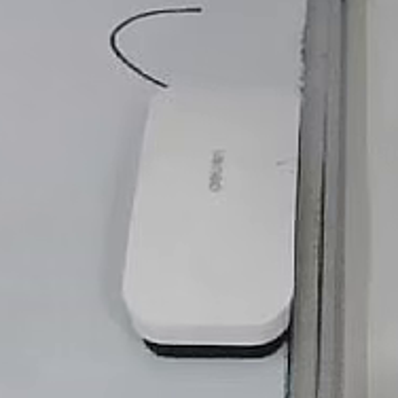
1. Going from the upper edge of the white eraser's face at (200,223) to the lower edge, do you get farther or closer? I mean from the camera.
closer
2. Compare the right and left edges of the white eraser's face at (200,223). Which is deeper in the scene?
left
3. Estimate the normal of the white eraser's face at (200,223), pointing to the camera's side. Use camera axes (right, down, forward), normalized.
x=-0.15, y=-0.72, z=-0.68
